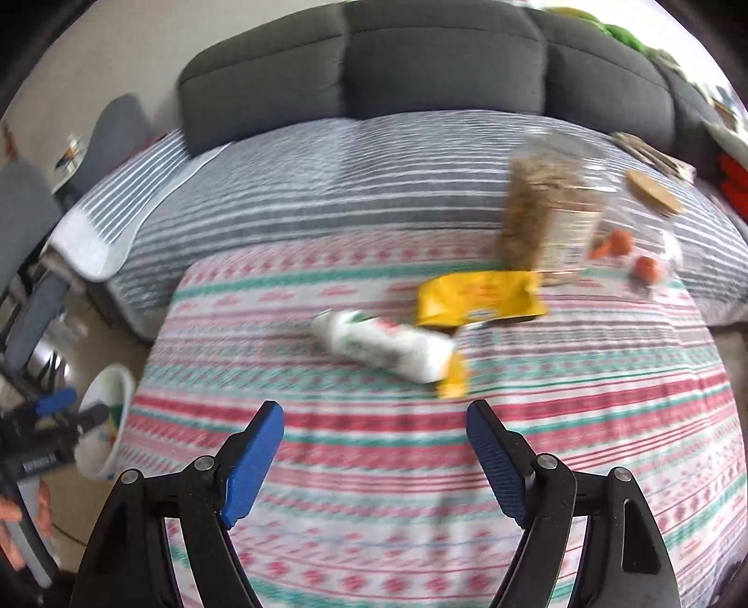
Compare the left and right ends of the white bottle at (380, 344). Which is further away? left
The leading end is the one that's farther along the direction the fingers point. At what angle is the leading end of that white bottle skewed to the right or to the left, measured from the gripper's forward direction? 67° left
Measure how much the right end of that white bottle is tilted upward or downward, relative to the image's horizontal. 17° down
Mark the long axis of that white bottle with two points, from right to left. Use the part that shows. (449, 364) and (311, 323)
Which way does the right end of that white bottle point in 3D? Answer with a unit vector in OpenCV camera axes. x=0.90, y=0.22, z=-0.36
